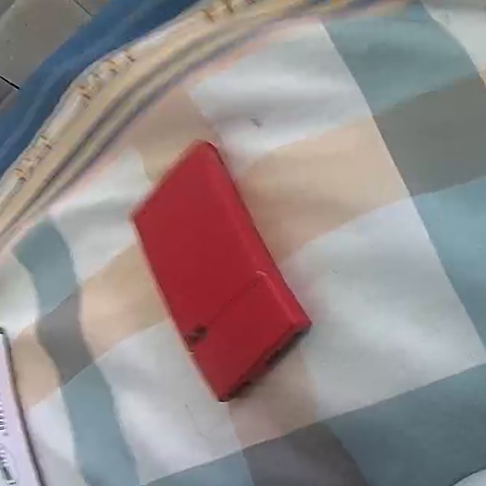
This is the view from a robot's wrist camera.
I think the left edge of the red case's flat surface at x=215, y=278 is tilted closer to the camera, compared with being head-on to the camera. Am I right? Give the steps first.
Normal (right, down, forward): x=-0.53, y=-0.17, z=-0.83
Result: No
